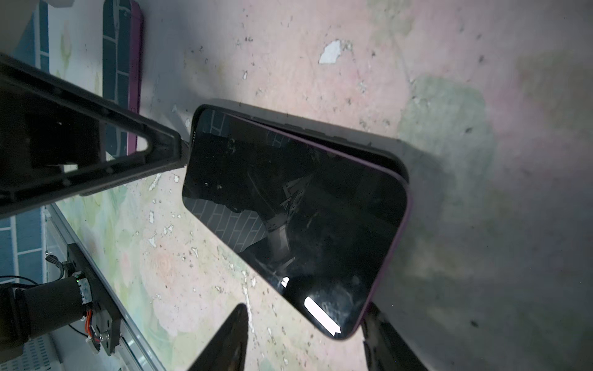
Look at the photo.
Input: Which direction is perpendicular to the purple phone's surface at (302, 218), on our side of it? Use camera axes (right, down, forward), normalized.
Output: x=-0.54, y=-0.01, z=-0.84
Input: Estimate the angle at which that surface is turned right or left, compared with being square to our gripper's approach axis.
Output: left by 35 deg
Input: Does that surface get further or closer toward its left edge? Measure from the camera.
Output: further
